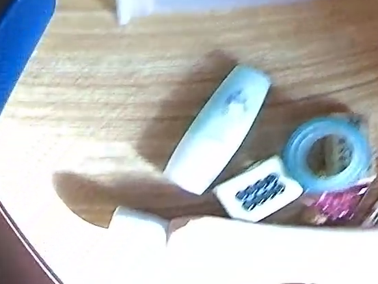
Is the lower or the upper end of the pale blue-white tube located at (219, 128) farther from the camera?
upper
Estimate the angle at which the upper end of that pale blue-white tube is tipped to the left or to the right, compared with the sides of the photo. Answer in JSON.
{"direction": "right", "degrees": 31}
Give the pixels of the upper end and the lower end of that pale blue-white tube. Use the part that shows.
(255, 67) and (181, 188)
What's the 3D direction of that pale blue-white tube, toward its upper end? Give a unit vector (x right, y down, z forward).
x=0.51, y=-0.85, z=0.15
